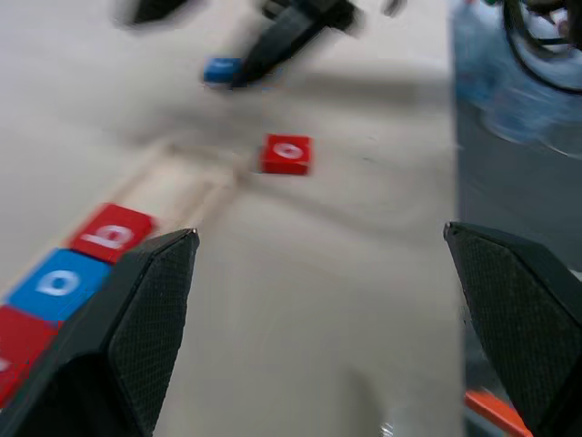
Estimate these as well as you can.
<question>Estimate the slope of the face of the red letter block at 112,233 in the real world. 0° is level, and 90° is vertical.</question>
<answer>1 degree</answer>
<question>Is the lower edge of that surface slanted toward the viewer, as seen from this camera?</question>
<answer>yes</answer>
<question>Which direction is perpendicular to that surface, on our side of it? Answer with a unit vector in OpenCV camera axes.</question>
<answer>(0.08, -0.69, -0.72)</answer>
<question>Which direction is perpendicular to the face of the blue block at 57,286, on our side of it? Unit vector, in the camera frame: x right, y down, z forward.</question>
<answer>(0.08, -0.70, -0.71)</answer>
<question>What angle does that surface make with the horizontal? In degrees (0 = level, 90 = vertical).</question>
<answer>2 degrees</answer>
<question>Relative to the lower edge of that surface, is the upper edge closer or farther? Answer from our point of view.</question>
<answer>farther</answer>
